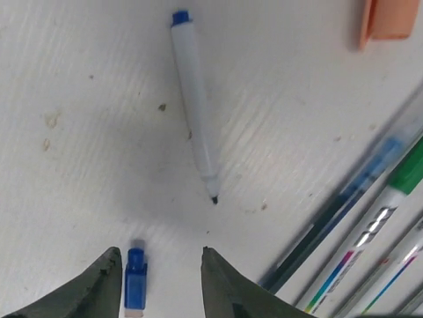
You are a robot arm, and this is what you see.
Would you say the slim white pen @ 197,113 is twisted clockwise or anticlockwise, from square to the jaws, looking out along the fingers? Anticlockwise
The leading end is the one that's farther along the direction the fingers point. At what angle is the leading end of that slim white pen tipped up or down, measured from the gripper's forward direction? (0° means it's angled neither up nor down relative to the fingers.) 62 degrees up
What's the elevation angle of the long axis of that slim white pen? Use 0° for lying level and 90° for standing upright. 1 degree
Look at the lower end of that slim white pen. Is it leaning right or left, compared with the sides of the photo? Right
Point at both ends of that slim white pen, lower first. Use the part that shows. 214,203 and 177,11
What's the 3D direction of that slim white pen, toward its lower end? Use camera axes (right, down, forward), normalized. x=0.18, y=0.95, z=0.25
